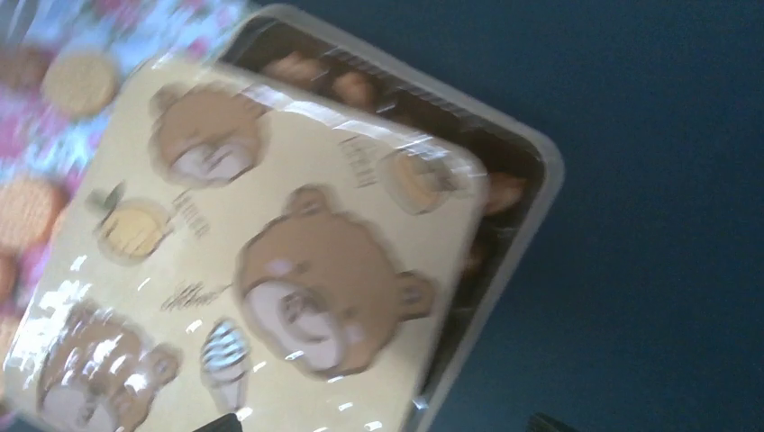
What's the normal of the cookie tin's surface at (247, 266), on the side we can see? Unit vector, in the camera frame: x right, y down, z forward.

(-0.06, -0.19, -0.98)

